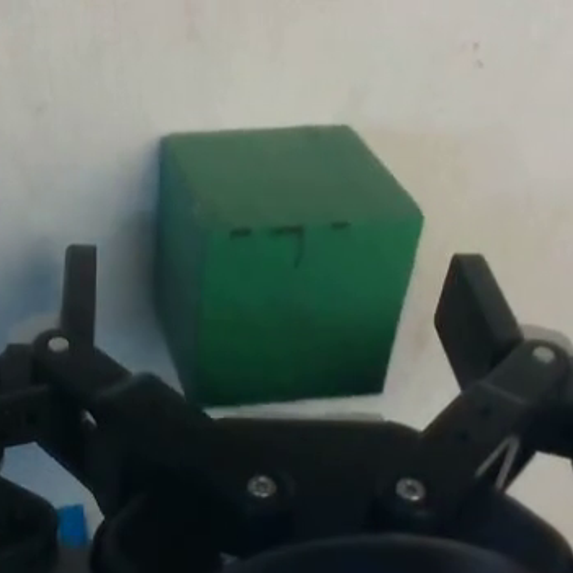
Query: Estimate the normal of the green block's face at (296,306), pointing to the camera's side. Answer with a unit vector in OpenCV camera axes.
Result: (0.27, 0.52, -0.81)
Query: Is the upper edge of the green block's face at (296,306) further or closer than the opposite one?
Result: Closer
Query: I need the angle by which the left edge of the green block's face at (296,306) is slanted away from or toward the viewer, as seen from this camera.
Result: 19° toward
